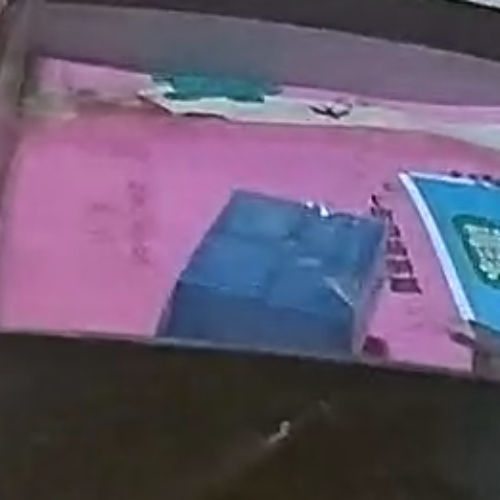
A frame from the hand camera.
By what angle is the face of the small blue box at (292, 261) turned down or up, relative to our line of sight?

61 degrees up

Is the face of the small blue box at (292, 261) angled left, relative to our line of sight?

no

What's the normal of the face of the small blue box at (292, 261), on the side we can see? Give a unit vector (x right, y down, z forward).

x=0.18, y=-0.87, z=-0.47

